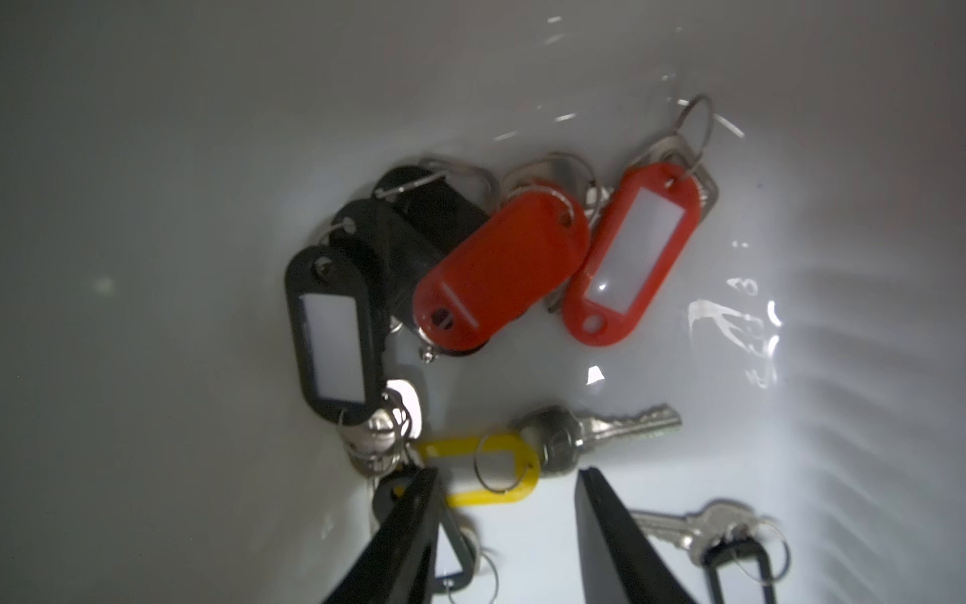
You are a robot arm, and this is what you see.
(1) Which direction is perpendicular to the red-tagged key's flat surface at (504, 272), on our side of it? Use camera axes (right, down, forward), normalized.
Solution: x=-0.02, y=0.26, z=-0.96
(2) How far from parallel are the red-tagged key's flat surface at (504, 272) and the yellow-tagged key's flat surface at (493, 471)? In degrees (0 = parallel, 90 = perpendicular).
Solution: 1°.
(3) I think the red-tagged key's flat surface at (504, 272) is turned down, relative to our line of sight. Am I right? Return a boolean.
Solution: True
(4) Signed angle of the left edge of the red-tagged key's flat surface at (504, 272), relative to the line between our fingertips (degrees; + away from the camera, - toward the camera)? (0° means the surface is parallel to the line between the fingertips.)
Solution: -1
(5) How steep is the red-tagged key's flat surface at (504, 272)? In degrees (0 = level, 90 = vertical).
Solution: 1°.
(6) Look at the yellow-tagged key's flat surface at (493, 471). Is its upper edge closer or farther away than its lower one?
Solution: Closer.
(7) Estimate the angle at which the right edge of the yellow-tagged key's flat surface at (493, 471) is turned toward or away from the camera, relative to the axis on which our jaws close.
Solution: 0°.
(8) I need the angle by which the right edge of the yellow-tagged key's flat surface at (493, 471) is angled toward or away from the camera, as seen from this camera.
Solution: 0°.
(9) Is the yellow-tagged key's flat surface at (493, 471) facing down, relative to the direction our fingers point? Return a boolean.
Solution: False
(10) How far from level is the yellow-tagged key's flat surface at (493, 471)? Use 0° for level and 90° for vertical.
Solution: 2°.
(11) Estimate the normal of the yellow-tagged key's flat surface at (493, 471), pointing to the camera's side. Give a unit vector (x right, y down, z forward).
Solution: x=-0.03, y=0.24, z=-0.97
